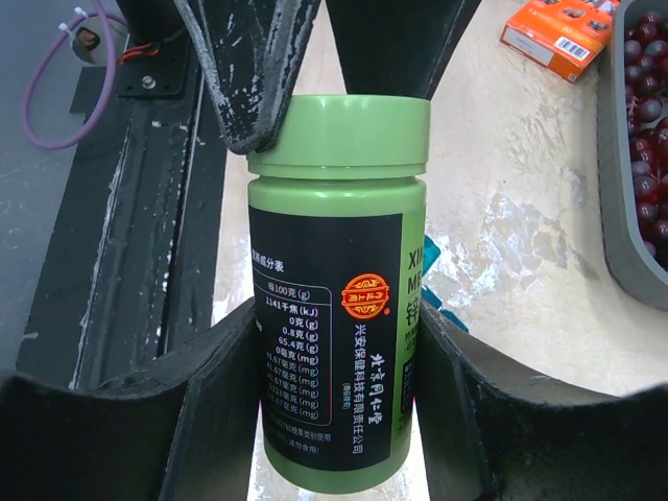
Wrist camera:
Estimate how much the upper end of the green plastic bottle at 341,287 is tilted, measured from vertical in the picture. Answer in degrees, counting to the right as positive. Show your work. Ends: upper 348,94; lower 334,493
Result: 2
